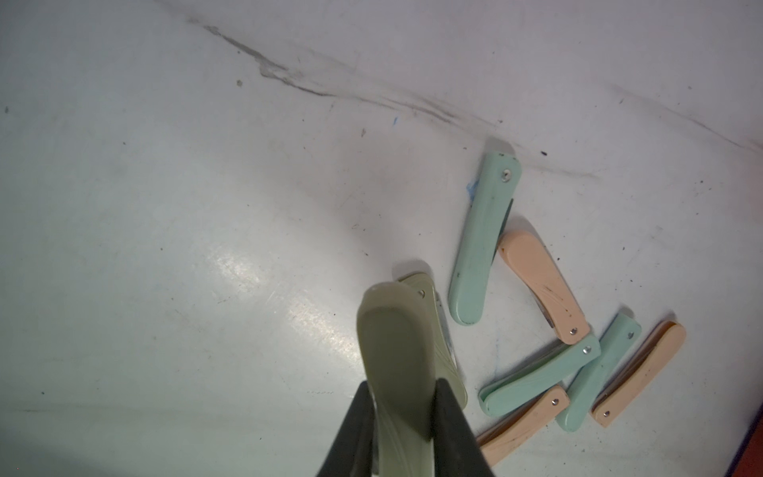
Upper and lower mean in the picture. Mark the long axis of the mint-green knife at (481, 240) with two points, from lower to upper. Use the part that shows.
(456, 322) and (506, 153)
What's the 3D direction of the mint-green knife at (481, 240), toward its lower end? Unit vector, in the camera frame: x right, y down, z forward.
x=-0.23, y=0.95, z=0.20
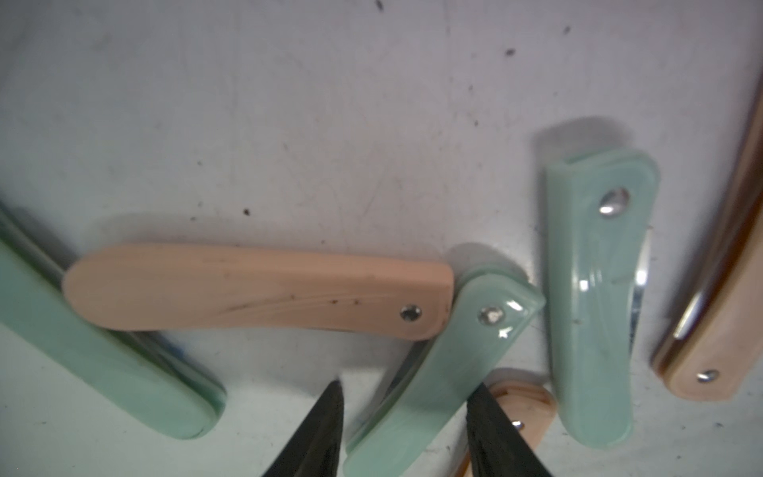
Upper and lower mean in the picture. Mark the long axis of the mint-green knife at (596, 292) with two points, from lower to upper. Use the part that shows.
(589, 446) and (602, 151)
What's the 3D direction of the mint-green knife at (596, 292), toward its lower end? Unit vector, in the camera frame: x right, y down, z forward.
x=0.27, y=0.89, z=0.37
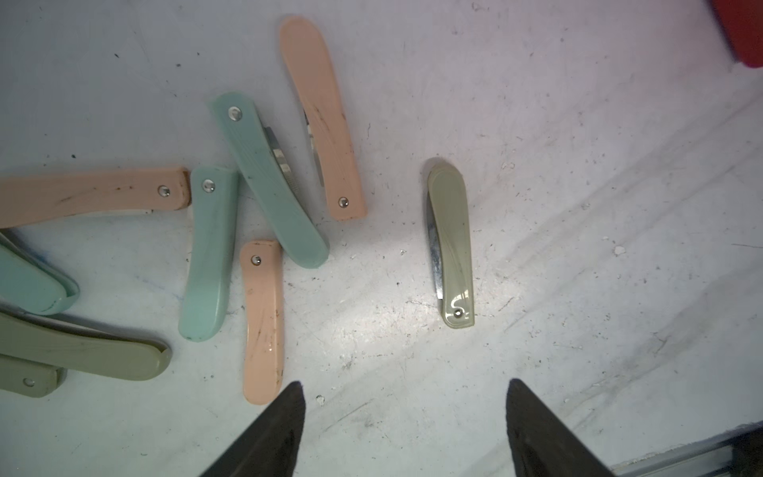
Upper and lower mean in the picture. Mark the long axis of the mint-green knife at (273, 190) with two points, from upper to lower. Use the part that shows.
(221, 95) and (315, 268)
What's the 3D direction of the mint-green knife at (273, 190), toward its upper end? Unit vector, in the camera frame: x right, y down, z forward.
x=-0.44, y=-0.88, z=-0.19
